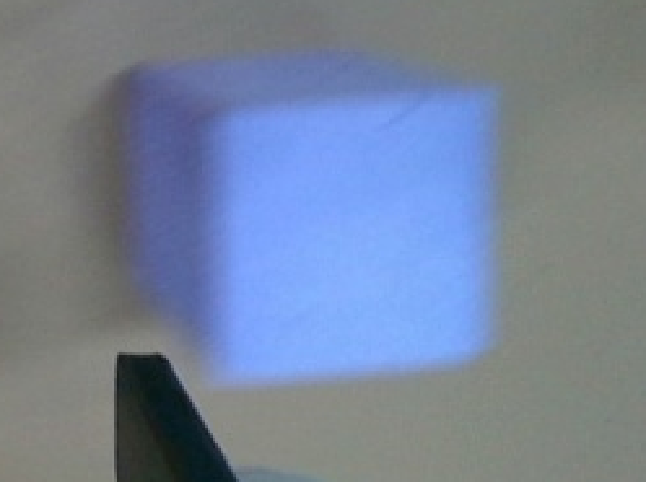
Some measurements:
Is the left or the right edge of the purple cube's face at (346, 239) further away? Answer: the right edge
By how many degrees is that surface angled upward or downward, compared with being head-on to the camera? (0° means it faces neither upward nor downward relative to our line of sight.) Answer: downward by 18°
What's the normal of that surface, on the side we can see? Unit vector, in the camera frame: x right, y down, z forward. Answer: [0.40, 0.29, -0.87]
